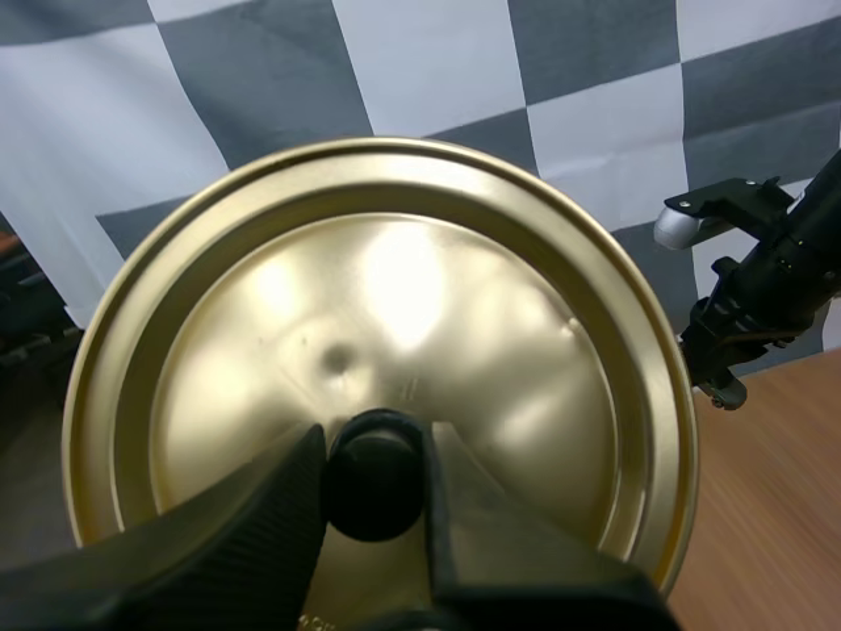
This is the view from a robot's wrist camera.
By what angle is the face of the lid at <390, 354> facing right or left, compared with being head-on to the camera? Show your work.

Normal (right, down, forward): (-0.05, -0.06, -1.00)
Result: Left by 6°.

